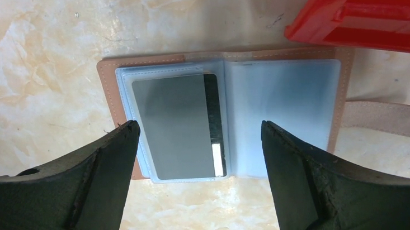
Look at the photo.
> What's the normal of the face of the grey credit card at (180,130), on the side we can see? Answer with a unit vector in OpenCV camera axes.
[-0.04, 0.51, -0.86]
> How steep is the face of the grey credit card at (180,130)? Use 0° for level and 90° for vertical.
1 deg
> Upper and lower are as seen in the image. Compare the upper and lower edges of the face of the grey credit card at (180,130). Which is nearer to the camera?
upper
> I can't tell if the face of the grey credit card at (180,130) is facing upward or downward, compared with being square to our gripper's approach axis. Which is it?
up
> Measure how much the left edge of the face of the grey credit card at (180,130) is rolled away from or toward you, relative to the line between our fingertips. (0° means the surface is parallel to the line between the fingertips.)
4 deg away
